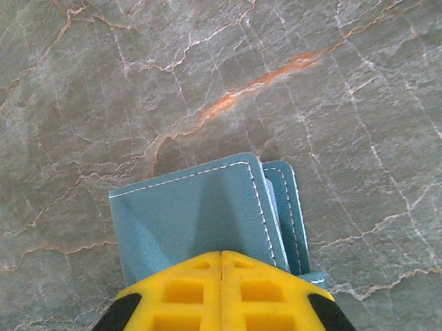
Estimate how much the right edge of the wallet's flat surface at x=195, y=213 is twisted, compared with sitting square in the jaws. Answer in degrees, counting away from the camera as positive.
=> -23
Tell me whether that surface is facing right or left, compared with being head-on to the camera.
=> Left
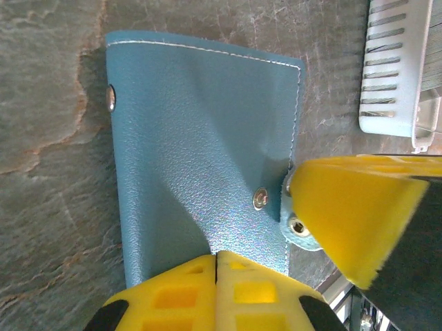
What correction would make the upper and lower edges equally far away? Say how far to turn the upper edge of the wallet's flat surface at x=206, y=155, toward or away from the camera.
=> Turn it 10 deg away from the camera
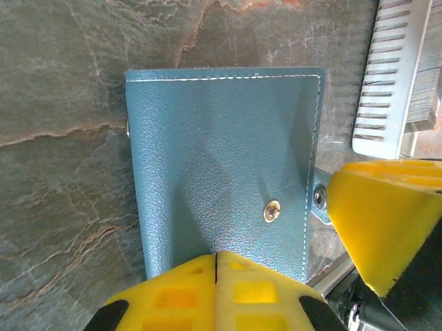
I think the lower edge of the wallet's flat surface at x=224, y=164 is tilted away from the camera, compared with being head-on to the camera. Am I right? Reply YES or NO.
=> YES
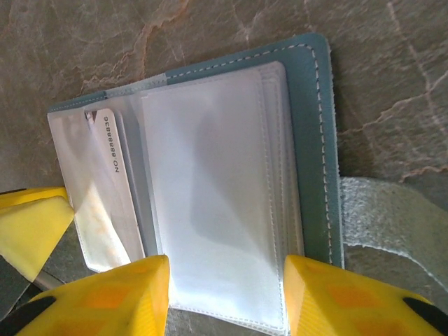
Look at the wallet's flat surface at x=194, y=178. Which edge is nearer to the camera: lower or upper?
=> Upper
